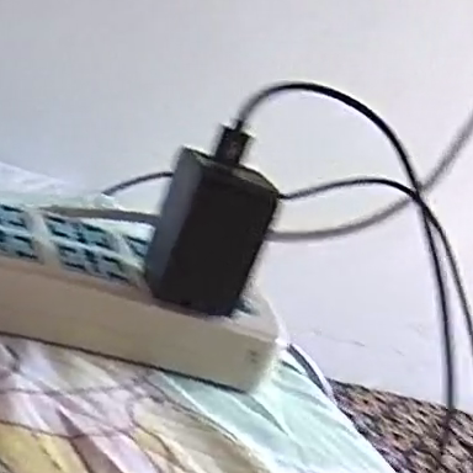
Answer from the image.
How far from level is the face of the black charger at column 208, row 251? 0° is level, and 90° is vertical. 89°
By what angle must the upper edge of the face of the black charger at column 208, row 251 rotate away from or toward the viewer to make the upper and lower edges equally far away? turn it 22° away from the viewer
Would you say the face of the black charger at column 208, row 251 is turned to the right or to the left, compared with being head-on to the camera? to the right
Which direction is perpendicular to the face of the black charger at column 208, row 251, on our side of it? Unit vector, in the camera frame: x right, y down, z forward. [0.23, 0.36, -0.91]
